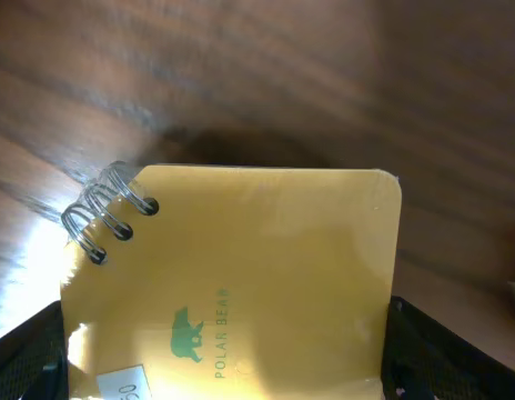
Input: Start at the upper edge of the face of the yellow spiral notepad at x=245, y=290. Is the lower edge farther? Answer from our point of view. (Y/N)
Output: Y
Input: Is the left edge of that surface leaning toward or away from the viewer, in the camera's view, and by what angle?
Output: 8 deg toward
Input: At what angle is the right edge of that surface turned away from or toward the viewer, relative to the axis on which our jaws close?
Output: 4 deg away
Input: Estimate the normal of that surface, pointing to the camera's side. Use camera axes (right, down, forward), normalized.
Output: (0.16, 0.10, -0.98)
